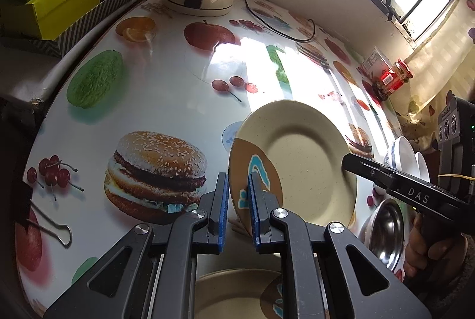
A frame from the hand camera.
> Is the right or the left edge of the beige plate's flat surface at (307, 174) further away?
The right edge.
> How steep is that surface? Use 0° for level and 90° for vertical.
8°.
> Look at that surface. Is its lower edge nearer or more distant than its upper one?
Nearer.
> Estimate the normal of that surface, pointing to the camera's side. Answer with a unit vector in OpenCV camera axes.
(0.29, -0.18, -0.94)
